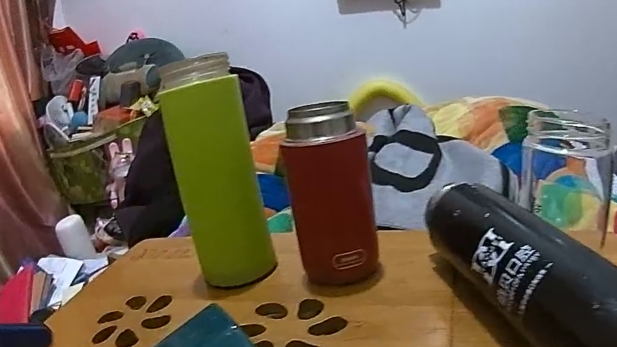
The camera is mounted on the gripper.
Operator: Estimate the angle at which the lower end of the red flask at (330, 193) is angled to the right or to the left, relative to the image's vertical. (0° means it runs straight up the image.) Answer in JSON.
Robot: {"direction": "right", "degrees": 5}
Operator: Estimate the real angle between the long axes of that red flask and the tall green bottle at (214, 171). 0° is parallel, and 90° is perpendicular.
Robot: 3 deg.
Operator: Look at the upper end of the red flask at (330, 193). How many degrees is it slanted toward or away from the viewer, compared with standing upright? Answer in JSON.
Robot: {"direction": "away", "degrees": 3}
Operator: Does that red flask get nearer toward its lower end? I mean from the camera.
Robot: No.
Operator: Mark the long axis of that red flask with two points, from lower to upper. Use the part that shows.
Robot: (339, 284) and (322, 102)
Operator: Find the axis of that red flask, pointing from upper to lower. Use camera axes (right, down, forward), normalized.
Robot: (0.10, 0.97, 0.21)
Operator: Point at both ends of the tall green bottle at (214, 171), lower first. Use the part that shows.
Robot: (241, 285) and (192, 58)
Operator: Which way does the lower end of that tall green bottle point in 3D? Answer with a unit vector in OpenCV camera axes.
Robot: (0.15, 0.96, 0.25)
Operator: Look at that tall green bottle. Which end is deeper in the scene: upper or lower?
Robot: Lower.
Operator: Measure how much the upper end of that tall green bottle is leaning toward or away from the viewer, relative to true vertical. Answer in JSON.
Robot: {"direction": "away", "degrees": 1}
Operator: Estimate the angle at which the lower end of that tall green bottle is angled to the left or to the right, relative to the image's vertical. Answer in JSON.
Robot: {"direction": "right", "degrees": 12}
